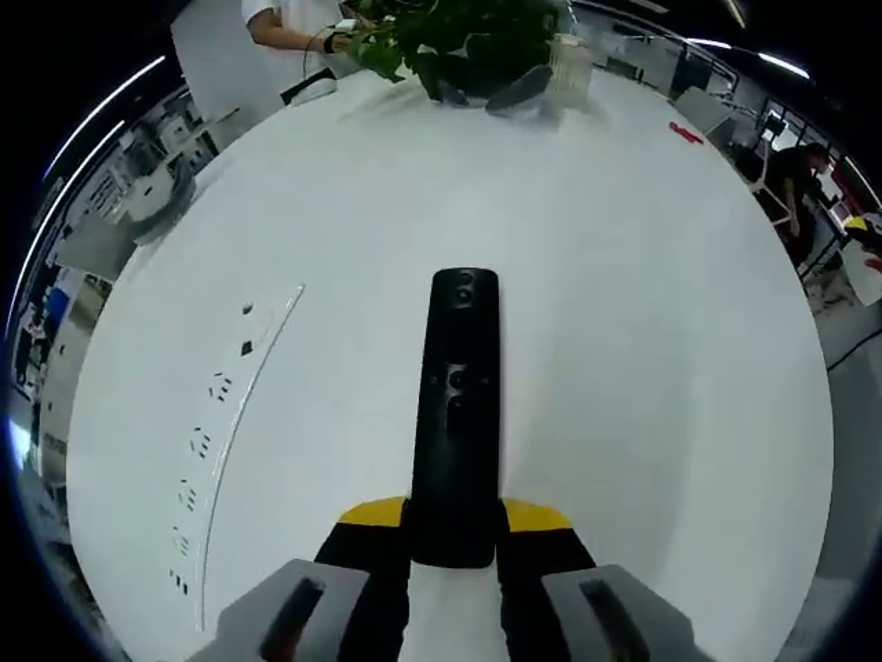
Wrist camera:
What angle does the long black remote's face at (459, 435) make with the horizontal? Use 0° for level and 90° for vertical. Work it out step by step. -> Normal (right, down, forward): x=-0.16, y=-0.46, z=-0.87
Up: x=-0.08, y=-0.46, z=-0.88
Result: 5°.
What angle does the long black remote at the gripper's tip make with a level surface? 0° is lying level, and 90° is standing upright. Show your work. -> Ends: upper (466, 268); lower (449, 567)
Axis, lower to upper (right, down, forward): x=0.08, y=-0.88, z=0.46
Up: x=-0.08, y=-0.46, z=-0.88
Result: 0°.
